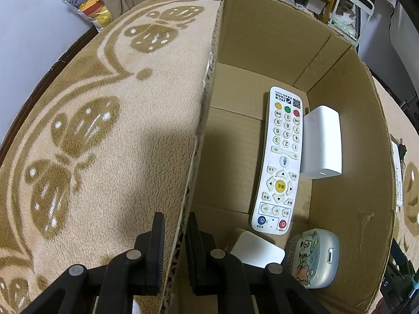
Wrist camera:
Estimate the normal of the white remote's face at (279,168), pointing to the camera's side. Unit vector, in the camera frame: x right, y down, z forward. x=0.12, y=-0.19, z=-0.97
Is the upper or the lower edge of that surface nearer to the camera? Lower.
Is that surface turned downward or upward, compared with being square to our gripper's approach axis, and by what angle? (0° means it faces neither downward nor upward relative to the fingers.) Up by 22 deg.
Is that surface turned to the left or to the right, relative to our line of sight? Right.
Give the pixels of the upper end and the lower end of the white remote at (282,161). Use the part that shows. (284,87) and (268,233)
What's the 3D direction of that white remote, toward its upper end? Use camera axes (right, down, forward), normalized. x=0.19, y=-0.96, z=0.21
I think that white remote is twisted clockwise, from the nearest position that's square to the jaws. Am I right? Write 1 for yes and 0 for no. 1
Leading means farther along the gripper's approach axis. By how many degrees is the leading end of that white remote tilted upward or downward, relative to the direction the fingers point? Up by 69 deg.
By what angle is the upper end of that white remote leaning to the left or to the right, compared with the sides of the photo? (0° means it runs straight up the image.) Right by 6 deg.
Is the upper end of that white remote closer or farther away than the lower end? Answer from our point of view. Farther away.
